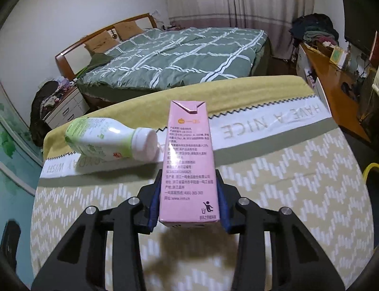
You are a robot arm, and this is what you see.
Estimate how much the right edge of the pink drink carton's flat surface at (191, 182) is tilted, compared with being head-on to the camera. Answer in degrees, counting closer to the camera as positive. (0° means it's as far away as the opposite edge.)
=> -2
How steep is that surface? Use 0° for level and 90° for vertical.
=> 11 deg
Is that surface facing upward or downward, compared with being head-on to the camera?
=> up
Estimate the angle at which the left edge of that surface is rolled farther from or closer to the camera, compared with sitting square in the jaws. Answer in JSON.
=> {"direction": "none", "degrees": 0}
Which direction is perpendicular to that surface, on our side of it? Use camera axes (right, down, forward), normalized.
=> (0.02, -0.64, -0.76)
